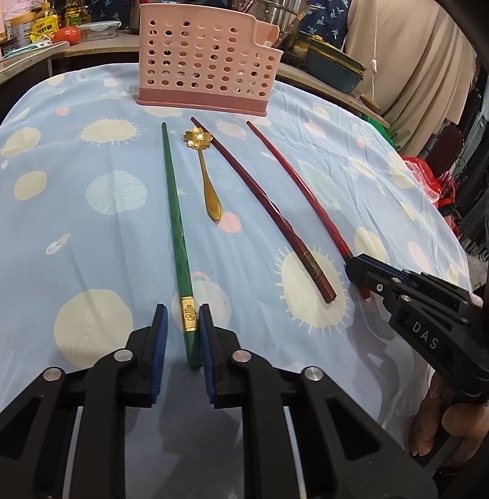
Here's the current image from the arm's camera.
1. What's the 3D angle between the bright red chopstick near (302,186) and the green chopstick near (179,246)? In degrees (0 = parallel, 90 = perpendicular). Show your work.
Ends: upper (247,121); lower (348,258)
Axis, lower to upper (right, down, forward): x=-0.38, y=-0.83, z=0.41
Other ends: upper (163,123); lower (196,369)
Other axis, lower to upper: x=-0.25, y=-0.83, z=0.49
Result: 9 degrees
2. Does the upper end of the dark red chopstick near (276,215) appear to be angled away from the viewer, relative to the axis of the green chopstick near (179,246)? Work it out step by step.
Ends: upper (209,136); lower (332,301)
Axis, lower to upper (right, down, forward): x=-0.49, y=-0.79, z=0.36
Other ends: upper (163,123); lower (196,369)
Other axis, lower to upper: x=-0.25, y=-0.83, z=0.49
Result: no
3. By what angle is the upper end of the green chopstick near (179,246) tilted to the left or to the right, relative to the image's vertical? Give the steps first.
Ends: upper (163,123); lower (196,369)
Result: left by 8 degrees
